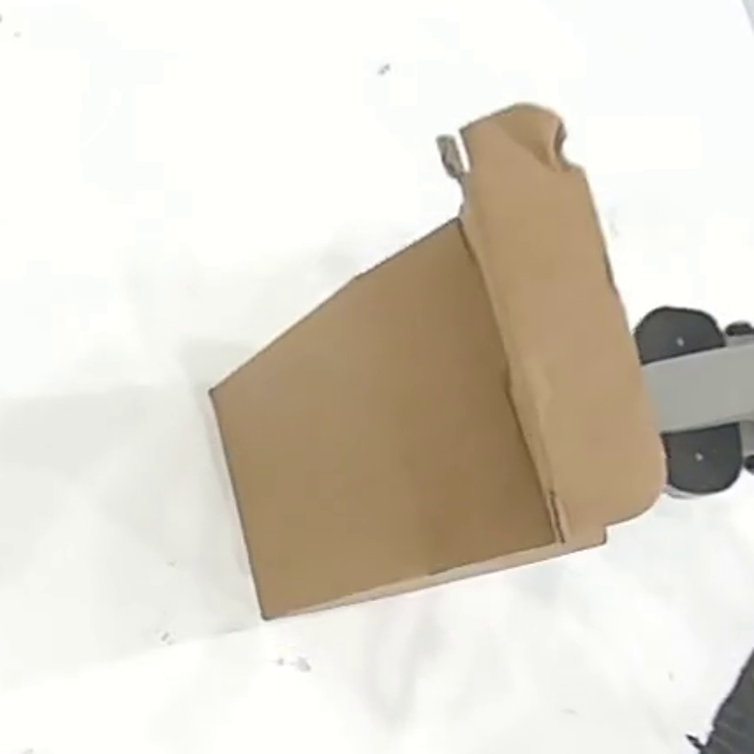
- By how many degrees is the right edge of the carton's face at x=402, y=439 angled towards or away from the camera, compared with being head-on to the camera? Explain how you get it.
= Normal (right, down, forward): (-0.72, 0.03, -0.69)
Result: towards the camera by 45°
